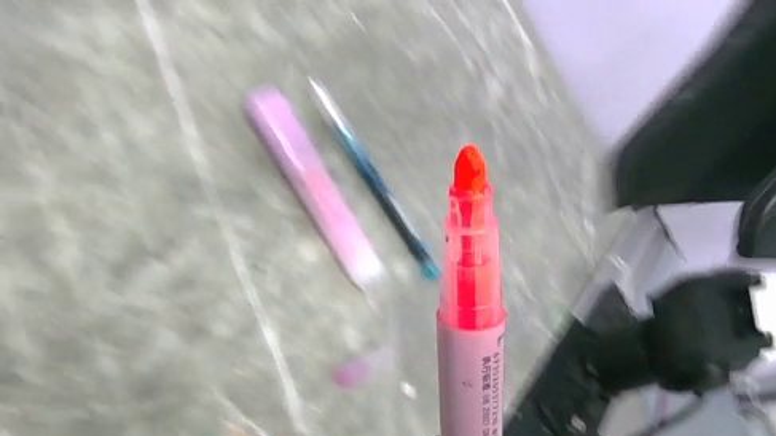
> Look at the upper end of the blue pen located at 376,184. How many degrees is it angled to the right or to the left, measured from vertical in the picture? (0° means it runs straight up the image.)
Left by 32 degrees
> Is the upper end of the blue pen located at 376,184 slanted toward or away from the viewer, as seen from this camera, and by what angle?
Away by 5 degrees
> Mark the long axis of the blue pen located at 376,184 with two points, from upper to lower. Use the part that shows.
309,79 and 435,278
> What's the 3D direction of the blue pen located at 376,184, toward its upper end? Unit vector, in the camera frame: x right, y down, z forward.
[-0.54, -0.84, 0.03]
